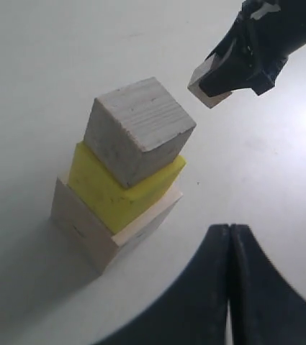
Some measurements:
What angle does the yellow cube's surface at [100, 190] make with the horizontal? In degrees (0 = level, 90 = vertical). 88°
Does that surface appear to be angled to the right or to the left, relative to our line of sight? to the left
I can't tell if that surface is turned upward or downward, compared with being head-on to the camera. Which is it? downward
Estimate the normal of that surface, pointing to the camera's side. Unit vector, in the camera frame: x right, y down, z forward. x=-0.69, y=0.46, z=-0.55
